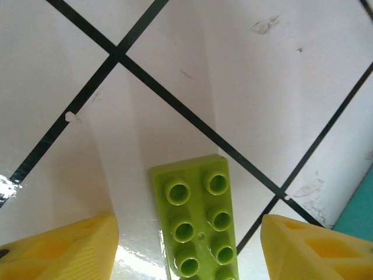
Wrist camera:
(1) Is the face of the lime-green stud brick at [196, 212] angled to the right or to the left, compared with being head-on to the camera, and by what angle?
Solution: right by 17°
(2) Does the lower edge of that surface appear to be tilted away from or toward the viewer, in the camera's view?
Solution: away
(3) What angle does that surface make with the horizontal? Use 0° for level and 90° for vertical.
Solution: 4°
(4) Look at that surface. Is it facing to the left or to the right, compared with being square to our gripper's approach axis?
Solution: right
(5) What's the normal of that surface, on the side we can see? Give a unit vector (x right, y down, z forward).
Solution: [0.22, 0.15, -0.96]
